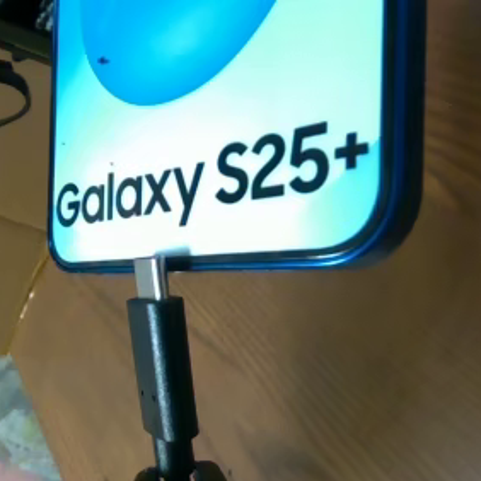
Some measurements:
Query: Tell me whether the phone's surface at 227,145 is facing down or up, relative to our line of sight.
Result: Up.
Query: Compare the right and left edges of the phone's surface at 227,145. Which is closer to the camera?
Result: Right.
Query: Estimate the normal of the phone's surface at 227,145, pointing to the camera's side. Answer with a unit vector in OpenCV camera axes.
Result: x=-0.62, y=-0.11, z=-0.78
